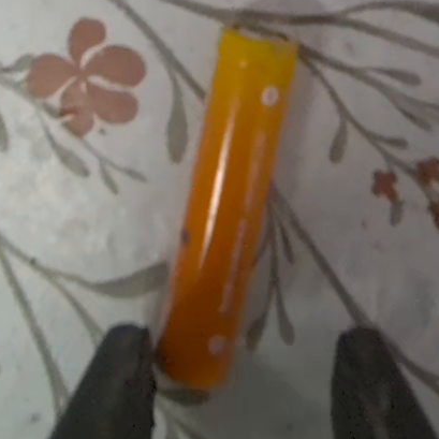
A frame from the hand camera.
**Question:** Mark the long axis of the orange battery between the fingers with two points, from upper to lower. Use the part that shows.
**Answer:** (259,33) and (192,387)

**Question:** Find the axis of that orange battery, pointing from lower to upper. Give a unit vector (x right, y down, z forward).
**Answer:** [0.19, -0.91, -0.38]

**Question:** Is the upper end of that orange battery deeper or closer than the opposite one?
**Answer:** closer

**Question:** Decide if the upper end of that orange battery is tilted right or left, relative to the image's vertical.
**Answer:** right

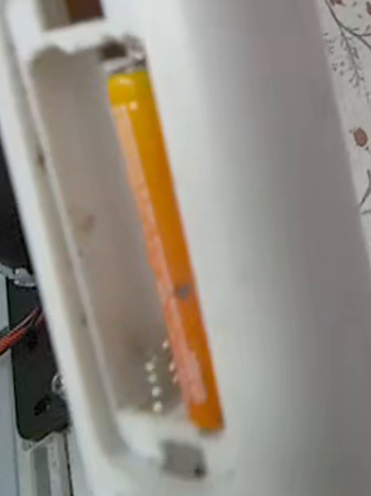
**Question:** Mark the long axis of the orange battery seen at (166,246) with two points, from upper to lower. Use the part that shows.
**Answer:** (128,68) and (207,433)

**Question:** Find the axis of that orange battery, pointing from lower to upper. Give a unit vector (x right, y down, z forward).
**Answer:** [-0.22, -0.93, -0.29]

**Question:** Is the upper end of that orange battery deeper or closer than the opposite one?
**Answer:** closer

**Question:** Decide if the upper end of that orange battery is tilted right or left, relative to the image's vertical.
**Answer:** left

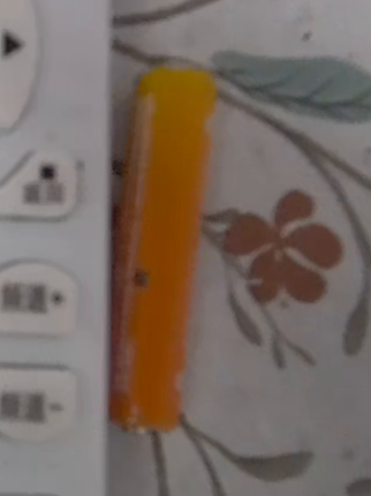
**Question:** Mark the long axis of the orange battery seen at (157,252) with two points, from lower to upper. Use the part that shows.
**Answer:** (139,431) and (176,68)

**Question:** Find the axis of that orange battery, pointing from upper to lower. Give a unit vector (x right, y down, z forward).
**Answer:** [-0.09, 0.98, -0.15]

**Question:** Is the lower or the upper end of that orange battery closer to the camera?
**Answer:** lower

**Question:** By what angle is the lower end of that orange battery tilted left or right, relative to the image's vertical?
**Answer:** left by 6 degrees

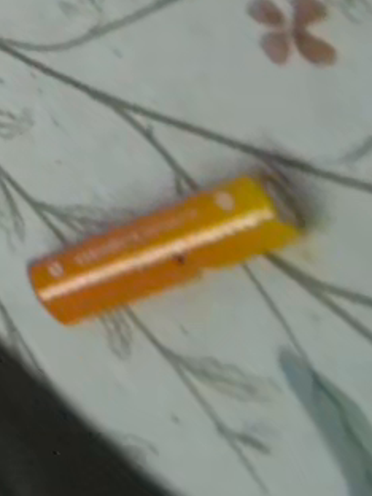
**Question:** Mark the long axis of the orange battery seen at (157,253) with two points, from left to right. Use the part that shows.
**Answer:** (40,299) and (283,203)

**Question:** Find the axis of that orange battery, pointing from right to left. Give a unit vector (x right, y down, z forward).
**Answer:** [-0.81, 0.46, 0.38]

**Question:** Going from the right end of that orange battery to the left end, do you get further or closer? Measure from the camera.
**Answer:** further

